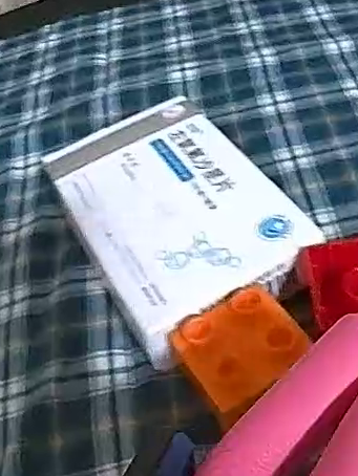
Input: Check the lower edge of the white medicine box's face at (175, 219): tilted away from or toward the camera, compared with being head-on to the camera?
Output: Toward the camera
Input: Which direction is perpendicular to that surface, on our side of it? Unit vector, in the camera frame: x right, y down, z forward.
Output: (-0.19, -0.68, -0.70)
